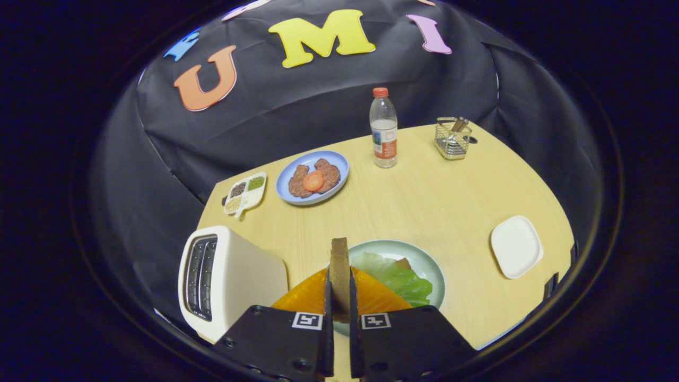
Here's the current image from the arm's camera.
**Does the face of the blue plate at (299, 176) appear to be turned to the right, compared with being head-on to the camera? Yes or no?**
no

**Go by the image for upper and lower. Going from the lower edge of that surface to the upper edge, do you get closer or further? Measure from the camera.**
further

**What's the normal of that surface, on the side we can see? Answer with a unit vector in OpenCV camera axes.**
(-0.24, -0.63, -0.74)

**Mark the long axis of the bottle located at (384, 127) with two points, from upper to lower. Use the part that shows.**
(379, 87) and (386, 167)

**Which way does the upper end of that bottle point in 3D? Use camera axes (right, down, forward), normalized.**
(-0.19, -0.74, -0.64)

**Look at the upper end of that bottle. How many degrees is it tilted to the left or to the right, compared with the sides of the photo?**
to the left by 5°

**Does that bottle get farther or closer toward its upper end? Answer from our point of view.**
closer

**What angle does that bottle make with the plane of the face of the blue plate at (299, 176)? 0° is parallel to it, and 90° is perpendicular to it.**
81°

